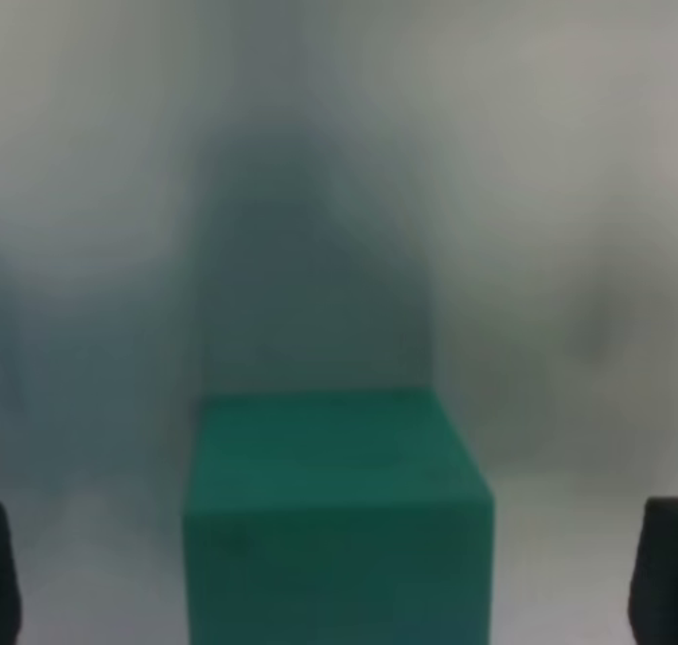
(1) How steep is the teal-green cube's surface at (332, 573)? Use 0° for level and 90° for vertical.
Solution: 4°.
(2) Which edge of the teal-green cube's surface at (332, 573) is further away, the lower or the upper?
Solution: The lower edge.
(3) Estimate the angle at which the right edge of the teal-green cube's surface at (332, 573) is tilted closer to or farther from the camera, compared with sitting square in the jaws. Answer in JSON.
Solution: {"direction": "farther", "degrees": 3}
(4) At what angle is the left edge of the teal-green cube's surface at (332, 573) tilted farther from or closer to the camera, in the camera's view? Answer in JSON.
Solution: {"direction": "closer", "degrees": 5}
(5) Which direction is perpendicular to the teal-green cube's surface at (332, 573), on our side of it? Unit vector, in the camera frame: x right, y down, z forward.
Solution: (0.09, 0.20, -0.98)
